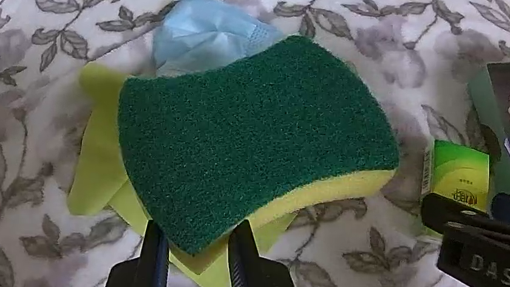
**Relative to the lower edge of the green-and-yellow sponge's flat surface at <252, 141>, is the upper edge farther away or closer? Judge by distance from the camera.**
Farther away

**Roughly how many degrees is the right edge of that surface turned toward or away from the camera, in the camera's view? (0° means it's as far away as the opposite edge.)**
Away by 5°

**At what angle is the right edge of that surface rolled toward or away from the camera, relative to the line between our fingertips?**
Toward by 4°

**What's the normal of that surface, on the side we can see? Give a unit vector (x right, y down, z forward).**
(0.08, -0.52, -0.85)

